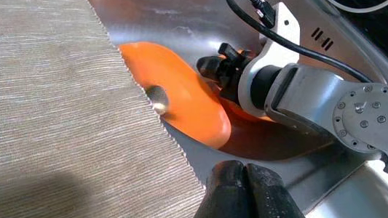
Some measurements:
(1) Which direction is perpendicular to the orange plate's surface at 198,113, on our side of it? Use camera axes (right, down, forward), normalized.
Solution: (0.37, -0.68, -0.63)
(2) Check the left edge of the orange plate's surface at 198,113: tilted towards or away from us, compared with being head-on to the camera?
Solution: Towards
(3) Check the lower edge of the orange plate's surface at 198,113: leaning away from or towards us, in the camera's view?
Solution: Towards
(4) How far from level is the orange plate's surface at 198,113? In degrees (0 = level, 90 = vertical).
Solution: 2 deg
